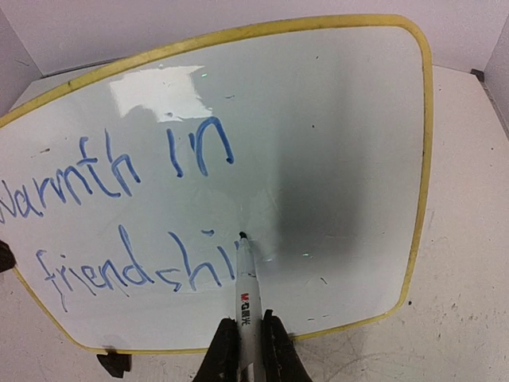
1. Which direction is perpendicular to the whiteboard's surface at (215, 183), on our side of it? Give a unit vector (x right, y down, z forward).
(0.06, 0.45, -0.89)
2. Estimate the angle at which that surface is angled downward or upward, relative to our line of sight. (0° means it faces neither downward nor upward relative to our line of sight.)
Down by 25 degrees.
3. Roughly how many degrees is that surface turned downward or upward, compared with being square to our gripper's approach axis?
0 degrees.
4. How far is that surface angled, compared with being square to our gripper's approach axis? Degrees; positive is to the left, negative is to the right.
-2
